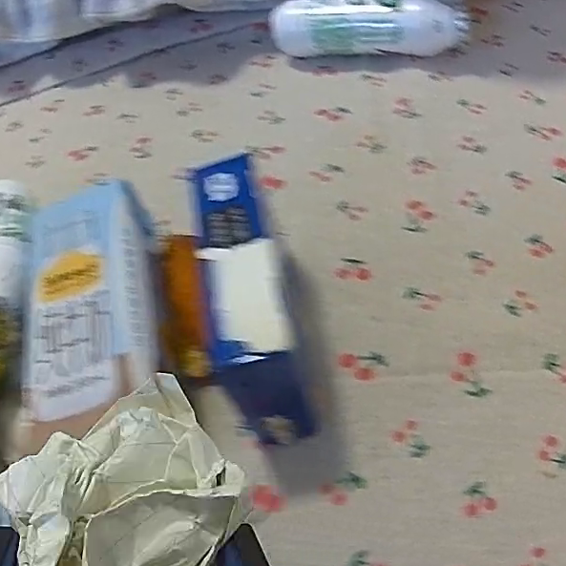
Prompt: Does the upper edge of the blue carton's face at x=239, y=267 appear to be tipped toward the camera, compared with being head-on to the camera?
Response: no

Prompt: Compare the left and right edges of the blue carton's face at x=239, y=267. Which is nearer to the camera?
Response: right

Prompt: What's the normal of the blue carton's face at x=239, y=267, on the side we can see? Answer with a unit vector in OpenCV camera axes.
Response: x=-0.18, y=-0.60, z=-0.78

